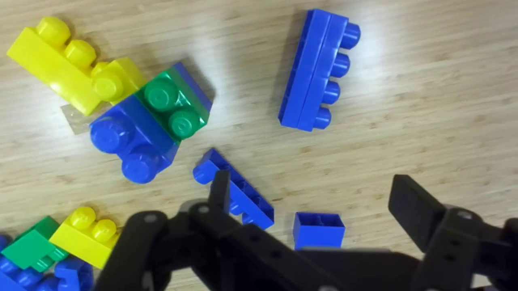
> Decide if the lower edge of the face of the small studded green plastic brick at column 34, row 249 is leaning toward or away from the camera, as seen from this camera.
away from the camera
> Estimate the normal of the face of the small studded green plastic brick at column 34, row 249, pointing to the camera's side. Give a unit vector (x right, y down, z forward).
[0.14, 0.41, -0.90]
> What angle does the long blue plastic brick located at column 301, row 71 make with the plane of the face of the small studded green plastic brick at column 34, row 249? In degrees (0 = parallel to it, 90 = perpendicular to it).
0°
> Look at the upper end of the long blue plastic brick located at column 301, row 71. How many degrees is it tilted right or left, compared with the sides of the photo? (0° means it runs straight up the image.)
right by 17°
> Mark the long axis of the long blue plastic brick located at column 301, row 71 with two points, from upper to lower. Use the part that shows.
column 320, row 10 and column 285, row 126
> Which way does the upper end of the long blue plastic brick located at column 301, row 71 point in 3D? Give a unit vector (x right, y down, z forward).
[0.25, -0.90, -0.37]
